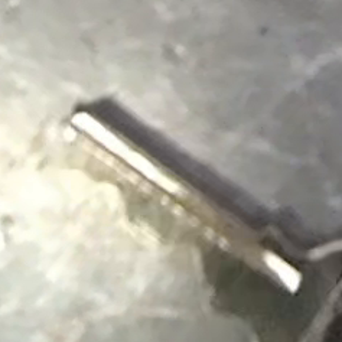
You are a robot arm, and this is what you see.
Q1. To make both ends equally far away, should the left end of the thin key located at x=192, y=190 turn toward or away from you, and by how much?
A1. turn it away from me by 5°

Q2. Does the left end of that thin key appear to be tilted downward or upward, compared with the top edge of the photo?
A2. upward

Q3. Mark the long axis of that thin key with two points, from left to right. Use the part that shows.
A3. x=78, y=104 and x=307, y=276

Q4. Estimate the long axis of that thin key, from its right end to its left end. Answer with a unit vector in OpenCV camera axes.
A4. [-0.82, -0.57, -0.05]

